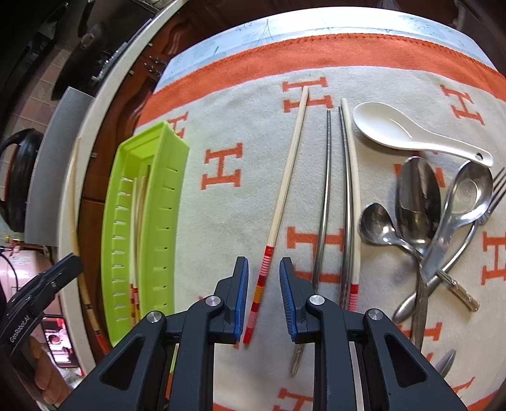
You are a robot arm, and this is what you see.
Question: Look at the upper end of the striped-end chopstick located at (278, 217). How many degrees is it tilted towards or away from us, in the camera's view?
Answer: 5 deg away

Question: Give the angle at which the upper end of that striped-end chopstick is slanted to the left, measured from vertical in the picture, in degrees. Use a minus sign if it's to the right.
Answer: -13

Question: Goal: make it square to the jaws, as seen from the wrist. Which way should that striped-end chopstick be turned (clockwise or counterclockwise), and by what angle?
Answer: turn it 14 deg CCW

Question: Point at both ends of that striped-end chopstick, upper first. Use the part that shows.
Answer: (306, 88) and (244, 346)

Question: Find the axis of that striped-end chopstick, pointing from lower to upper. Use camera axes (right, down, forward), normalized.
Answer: [0.24, -0.97, 0.08]

